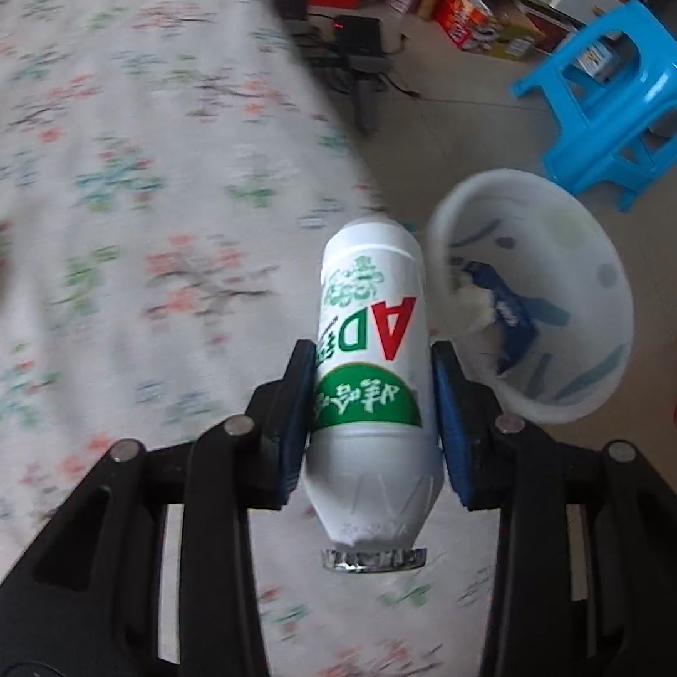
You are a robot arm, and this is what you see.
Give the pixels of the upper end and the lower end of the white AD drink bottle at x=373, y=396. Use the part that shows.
x=375, y=216 and x=371, y=572
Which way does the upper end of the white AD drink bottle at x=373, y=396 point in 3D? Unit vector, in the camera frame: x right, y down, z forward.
(0.05, -0.93, 0.37)
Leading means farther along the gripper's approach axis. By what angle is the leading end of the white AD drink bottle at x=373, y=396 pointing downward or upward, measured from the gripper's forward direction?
41° up
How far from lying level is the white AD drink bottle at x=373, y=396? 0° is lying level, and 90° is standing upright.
8°
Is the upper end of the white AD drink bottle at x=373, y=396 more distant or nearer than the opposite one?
more distant
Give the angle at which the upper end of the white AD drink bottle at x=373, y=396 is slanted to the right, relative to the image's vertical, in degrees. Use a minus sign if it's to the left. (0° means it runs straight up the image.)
1
